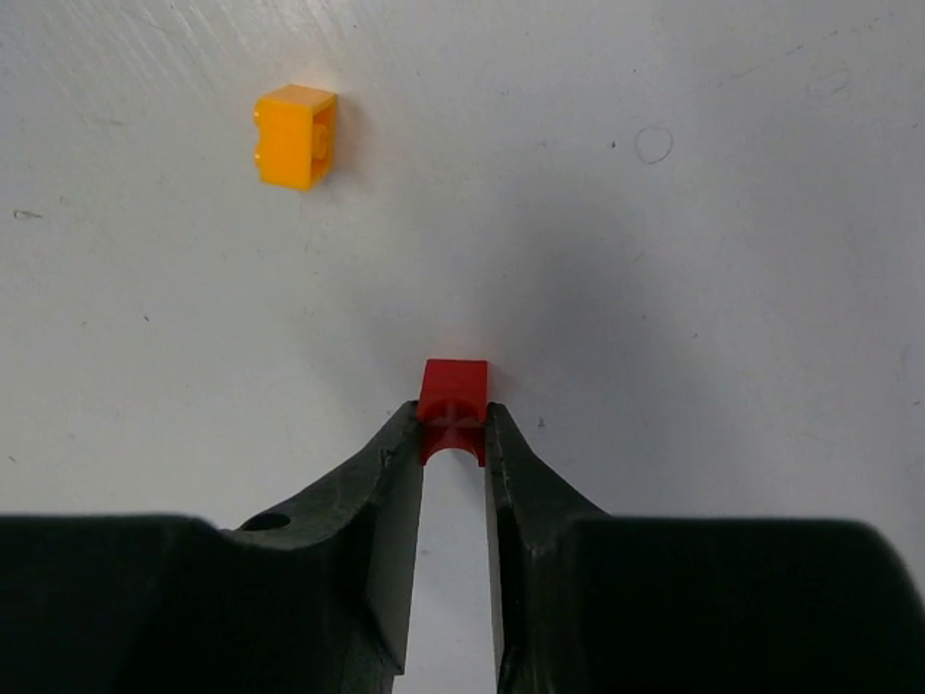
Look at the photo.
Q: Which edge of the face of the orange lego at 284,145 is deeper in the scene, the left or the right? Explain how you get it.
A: Normal (right, down, forward): [-0.11, 0.46, -0.88]
Result: Left
